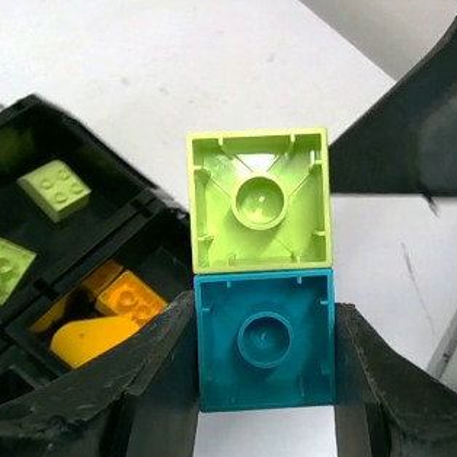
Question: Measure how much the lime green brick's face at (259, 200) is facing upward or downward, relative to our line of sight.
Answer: 5° up

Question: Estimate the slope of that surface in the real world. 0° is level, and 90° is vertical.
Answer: 38°

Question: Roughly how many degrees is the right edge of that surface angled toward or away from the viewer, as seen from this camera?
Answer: 4° toward

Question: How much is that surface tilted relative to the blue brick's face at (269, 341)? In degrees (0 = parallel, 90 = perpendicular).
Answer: 2°

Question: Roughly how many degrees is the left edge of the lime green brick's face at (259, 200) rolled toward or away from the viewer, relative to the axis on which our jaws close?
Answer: 1° away

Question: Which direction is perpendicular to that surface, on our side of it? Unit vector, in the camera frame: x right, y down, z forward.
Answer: x=-0.13, y=-0.03, z=-0.99

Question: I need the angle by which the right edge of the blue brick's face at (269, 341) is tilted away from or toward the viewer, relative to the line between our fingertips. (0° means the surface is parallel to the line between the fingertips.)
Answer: 1° away

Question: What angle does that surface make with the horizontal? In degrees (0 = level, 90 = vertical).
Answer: 37°

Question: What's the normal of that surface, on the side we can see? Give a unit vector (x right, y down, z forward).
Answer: x=-0.10, y=-0.02, z=-1.00

